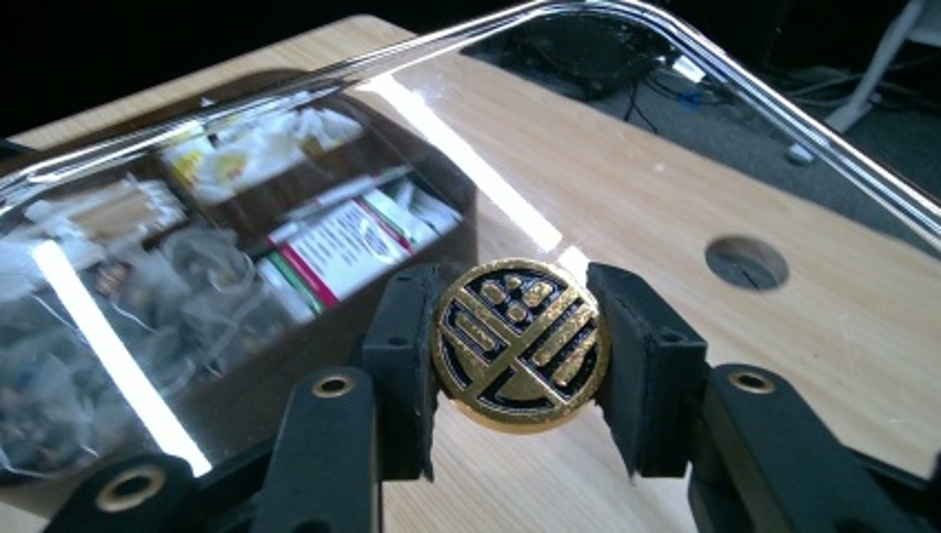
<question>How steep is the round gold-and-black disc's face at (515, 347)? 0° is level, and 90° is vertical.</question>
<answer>6°.</answer>
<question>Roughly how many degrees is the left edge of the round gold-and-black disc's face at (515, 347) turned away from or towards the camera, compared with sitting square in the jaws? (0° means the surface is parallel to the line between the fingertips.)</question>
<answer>3° away.</answer>
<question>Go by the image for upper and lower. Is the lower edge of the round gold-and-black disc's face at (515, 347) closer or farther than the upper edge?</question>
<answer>Closer.</answer>
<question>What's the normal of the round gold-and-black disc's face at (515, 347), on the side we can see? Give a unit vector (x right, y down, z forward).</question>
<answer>x=-0.03, y=-0.59, z=-0.81</answer>
